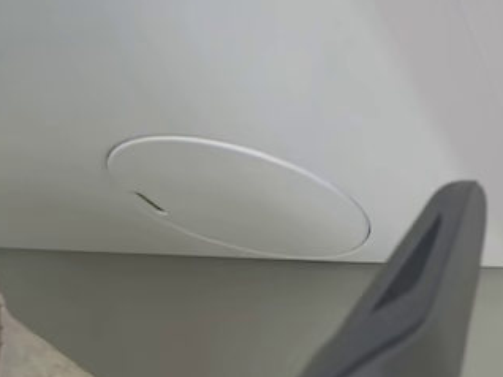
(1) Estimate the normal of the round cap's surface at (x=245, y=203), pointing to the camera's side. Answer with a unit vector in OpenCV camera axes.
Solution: x=-0.32, y=0.86, z=-0.39
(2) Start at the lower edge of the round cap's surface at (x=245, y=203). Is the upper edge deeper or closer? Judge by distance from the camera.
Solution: closer
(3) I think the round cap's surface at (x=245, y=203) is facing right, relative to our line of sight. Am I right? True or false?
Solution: false
